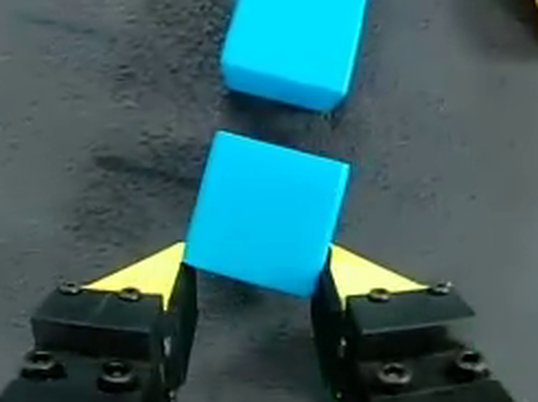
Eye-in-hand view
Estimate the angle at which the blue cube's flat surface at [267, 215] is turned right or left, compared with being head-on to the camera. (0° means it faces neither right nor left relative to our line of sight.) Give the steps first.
Normal (right, down, forward): (0.00, -0.01, -1.00)
Result: 0 deg
